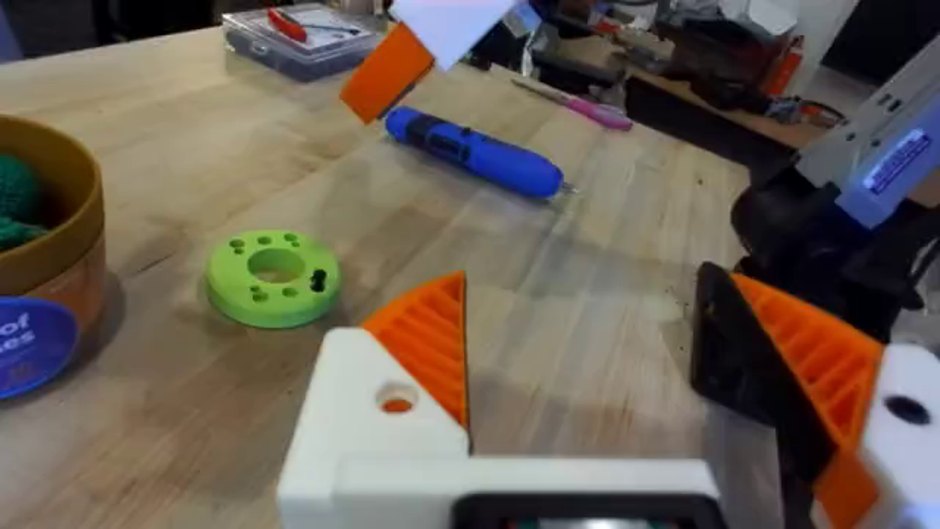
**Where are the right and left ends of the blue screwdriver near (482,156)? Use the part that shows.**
(574,195) and (387,116)

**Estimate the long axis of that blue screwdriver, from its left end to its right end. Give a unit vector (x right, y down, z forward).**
(0.90, 0.41, -0.14)

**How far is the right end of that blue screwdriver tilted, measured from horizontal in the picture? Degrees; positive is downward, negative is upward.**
23

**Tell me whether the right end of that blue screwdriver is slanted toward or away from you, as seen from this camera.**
Toward.

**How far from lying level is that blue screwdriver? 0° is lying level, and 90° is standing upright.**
1°.

